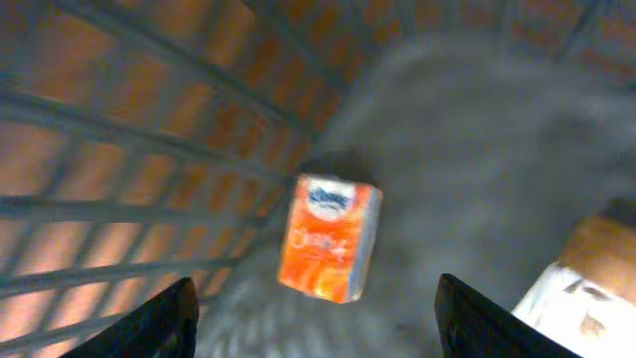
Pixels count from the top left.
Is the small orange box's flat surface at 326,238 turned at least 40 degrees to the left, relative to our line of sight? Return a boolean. False
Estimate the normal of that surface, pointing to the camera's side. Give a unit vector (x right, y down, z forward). x=-0.41, y=-0.14, z=-0.90
